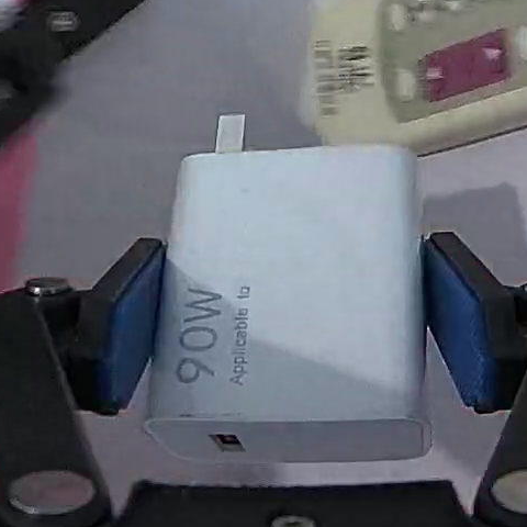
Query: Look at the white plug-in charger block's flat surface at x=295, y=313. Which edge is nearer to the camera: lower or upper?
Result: Lower.
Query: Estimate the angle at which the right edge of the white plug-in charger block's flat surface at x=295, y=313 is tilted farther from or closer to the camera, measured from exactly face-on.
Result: Closer by 7°.
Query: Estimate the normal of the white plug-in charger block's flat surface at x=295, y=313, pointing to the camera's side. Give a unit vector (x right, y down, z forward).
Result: x=-0.15, y=-0.42, z=-0.90
